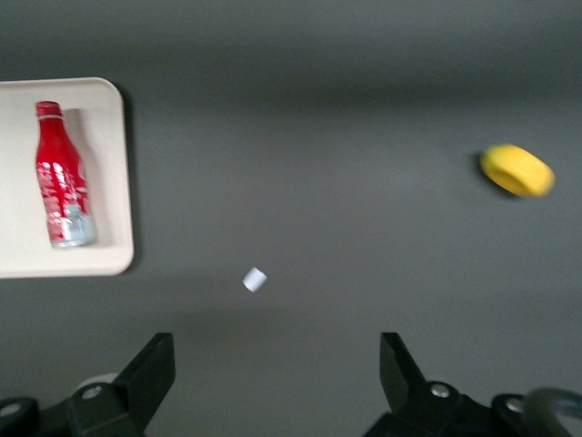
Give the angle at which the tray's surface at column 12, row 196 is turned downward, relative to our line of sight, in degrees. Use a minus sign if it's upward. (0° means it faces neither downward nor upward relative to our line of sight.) 0
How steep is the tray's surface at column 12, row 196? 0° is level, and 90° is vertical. 0°.
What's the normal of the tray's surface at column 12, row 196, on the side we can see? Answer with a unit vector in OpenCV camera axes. (-0.03, 0.05, -1.00)
